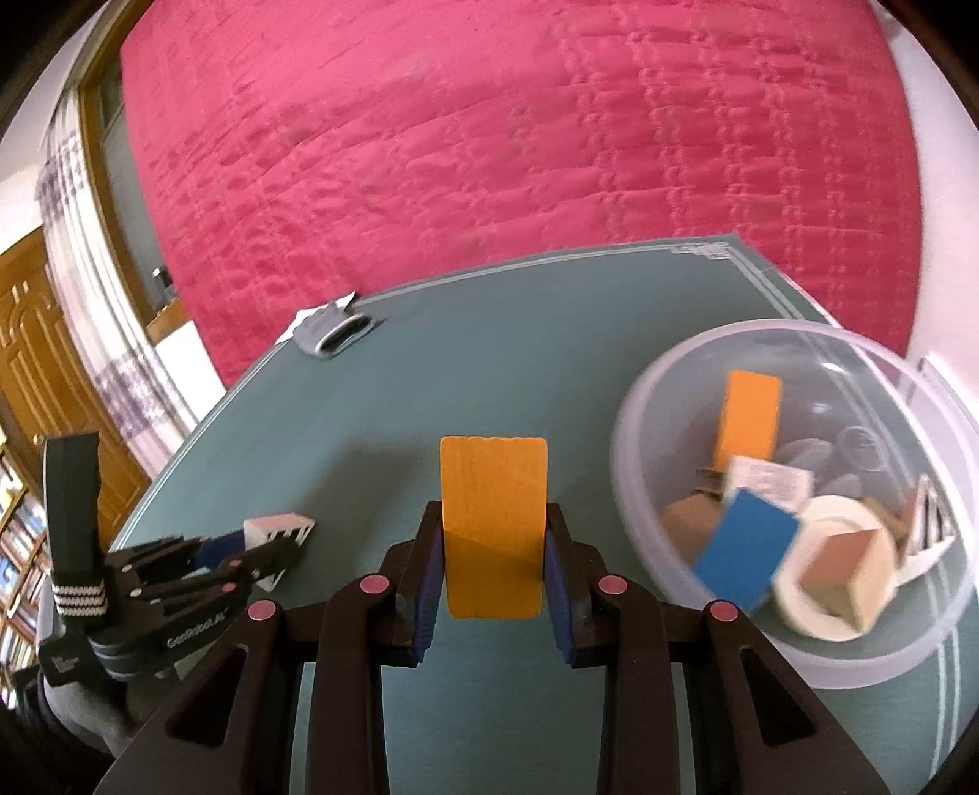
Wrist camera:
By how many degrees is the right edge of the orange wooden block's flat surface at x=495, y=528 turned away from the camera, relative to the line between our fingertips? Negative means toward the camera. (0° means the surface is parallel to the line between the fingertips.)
-1
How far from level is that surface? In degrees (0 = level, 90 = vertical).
58 deg
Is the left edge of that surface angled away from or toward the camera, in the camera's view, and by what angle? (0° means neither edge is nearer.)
0 deg
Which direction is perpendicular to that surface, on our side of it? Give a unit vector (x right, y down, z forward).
(-0.01, 0.06, -1.00)
